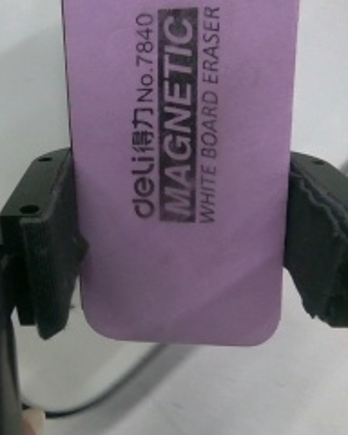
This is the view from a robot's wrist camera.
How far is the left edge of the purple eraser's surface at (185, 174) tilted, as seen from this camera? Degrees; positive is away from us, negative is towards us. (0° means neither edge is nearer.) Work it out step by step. Normal (right, down, forward): x=-0.05, y=0.23, z=-0.97
Result: 1
